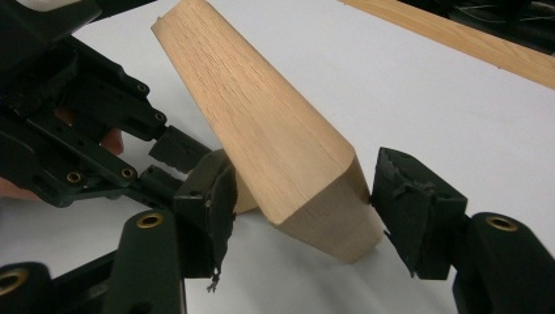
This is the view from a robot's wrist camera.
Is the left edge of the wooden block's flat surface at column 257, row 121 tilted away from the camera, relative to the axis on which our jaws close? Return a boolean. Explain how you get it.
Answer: Normal (right, down, forward): [-0.34, -0.42, -0.84]
Line between the fingertips: [1.00, 0.01, 0.01]
Result: True
